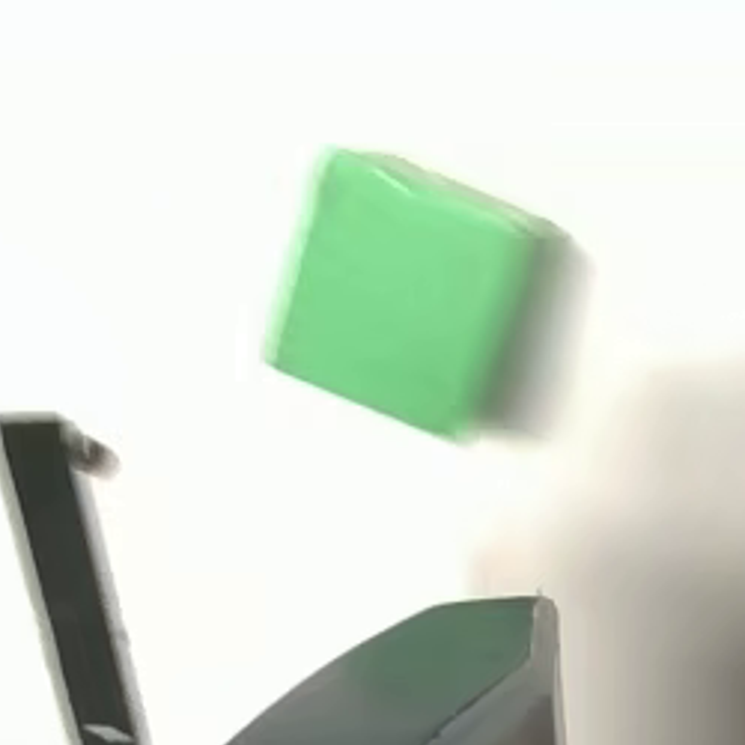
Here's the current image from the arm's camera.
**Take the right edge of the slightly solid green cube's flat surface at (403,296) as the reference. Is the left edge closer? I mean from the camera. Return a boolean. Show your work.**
Normal (right, down, forward): x=-0.25, y=0.16, z=-0.95
Result: false

